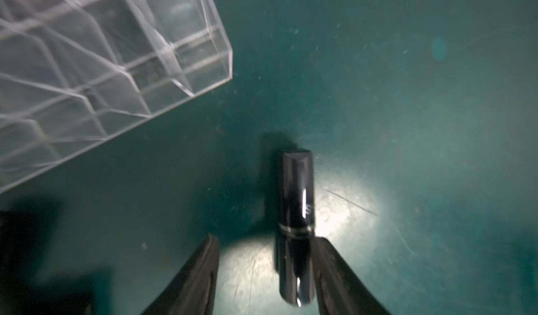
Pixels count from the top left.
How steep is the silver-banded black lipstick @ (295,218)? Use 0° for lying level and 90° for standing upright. 2 deg.
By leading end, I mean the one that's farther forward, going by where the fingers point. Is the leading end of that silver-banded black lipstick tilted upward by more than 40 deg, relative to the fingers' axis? Yes.
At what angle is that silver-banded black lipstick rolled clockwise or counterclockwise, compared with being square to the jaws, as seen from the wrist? 0 deg.
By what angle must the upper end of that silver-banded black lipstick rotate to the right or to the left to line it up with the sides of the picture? 0 deg.
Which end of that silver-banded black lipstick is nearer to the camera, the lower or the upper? The upper end.
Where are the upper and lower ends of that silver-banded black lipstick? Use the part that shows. (295,149) and (296,305)
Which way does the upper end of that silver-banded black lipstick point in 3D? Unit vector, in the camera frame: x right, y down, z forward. x=-0.01, y=-0.99, z=-0.10
